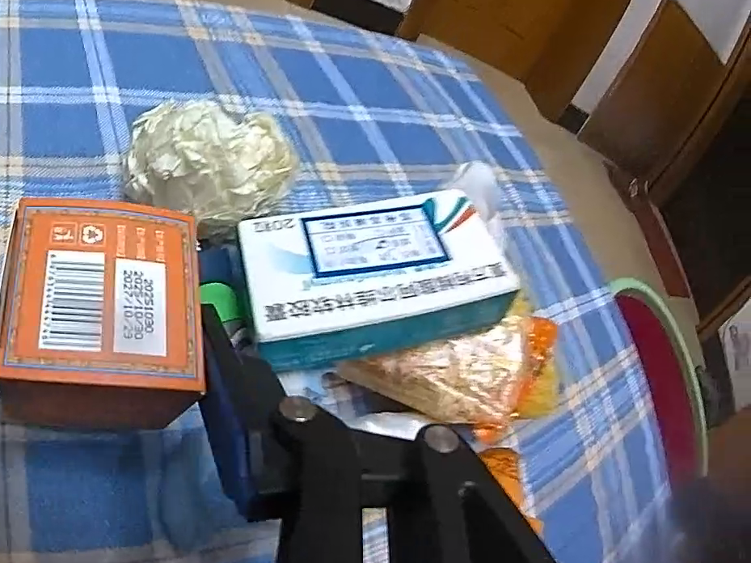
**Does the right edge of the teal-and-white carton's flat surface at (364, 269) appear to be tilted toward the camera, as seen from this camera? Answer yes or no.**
No.

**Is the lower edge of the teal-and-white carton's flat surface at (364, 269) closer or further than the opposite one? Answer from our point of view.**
Closer.

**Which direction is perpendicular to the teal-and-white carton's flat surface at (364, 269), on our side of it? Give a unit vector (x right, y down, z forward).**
(0.17, -0.65, -0.74)

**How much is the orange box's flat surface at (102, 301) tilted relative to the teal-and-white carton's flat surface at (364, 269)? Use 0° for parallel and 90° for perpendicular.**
24 deg.

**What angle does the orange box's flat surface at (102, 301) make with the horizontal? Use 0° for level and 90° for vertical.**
5 deg.

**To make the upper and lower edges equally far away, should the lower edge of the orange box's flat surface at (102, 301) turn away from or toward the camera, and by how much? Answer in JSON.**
{"turn": "away", "degrees": 23}

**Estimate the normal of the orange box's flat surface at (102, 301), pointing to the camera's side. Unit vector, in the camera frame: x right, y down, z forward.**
(0.54, -0.44, -0.72)

